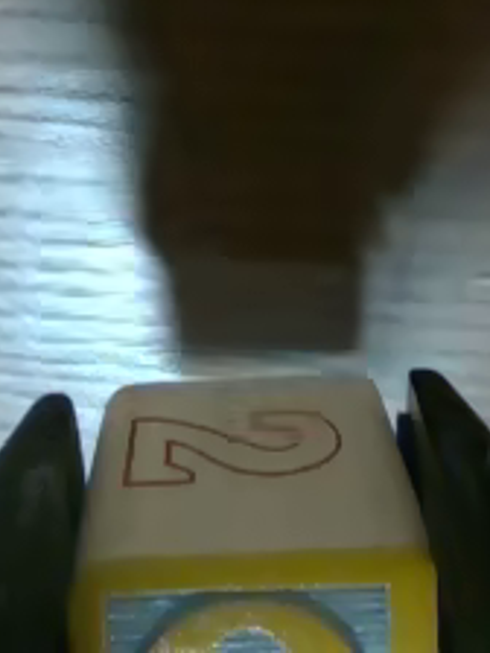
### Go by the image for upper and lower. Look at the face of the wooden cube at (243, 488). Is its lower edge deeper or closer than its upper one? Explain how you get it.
Normal (right, down, forward): x=-0.02, y=-0.87, z=-0.49
Result: Closer.

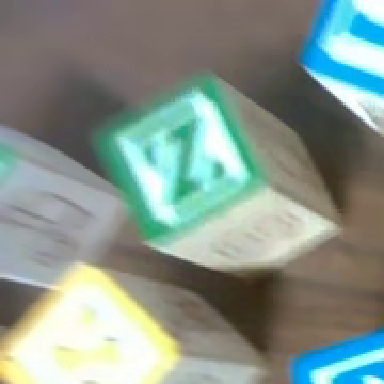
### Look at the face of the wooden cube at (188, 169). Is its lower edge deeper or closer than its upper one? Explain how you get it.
Normal (right, down, forward): x=-0.61, y=-0.30, z=-0.73
Result: Closer.

